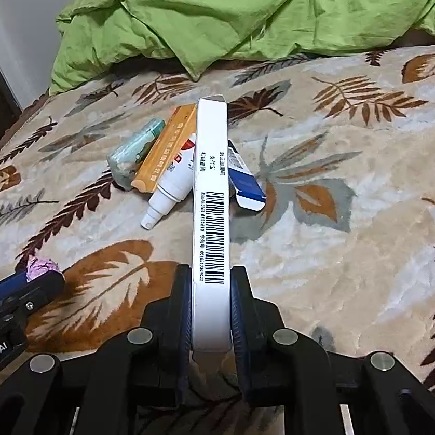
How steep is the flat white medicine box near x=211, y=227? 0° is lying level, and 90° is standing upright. 22°
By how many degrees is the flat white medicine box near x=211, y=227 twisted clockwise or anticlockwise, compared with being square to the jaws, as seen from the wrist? 0°
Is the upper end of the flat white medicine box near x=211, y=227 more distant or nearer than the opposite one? more distant
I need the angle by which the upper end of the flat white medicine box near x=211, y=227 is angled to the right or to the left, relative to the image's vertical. 1° left
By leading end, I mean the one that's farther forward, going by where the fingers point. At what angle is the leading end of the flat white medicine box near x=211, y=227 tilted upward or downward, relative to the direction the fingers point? 47° up
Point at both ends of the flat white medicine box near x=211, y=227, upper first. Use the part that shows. x=209, y=96 and x=212, y=358
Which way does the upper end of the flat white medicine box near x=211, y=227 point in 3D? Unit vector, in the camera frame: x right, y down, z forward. (-0.02, -0.92, 0.39)
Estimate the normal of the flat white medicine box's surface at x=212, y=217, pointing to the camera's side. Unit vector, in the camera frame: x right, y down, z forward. (0.12, -0.39, -0.91)
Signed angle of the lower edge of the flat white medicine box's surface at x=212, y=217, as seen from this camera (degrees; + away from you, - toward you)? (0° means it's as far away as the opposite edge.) -23
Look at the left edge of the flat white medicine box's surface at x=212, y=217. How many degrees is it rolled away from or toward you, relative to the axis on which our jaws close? 5° toward
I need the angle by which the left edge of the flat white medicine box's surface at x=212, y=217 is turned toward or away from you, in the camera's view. 7° toward
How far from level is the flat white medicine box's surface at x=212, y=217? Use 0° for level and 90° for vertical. 30°
